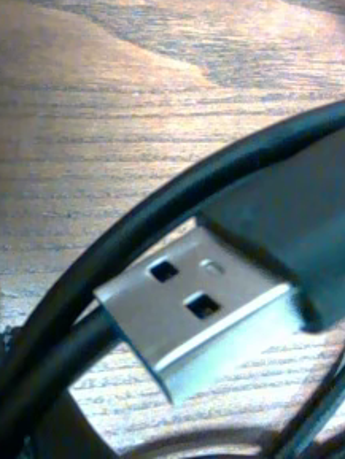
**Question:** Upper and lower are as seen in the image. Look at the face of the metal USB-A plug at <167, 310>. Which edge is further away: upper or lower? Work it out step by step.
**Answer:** Normal (right, down, forward): [-0.12, -0.65, -0.75]
Result: upper

